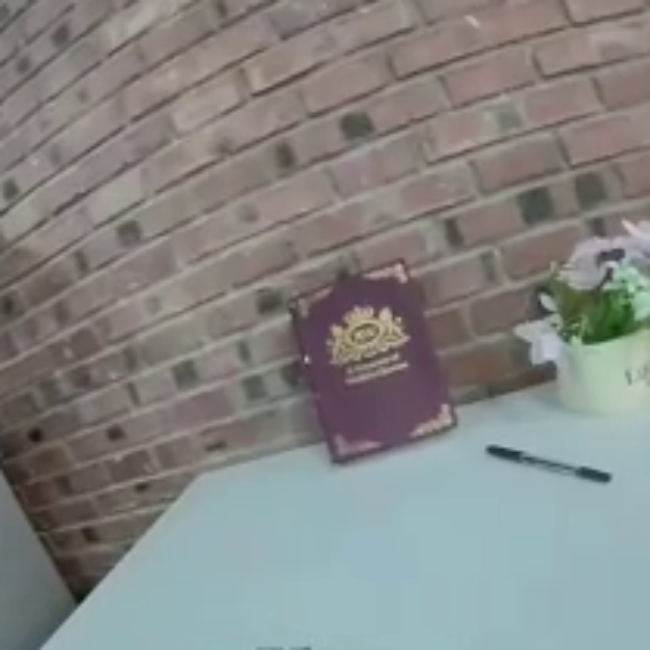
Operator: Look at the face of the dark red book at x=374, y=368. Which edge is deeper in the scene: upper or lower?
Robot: upper
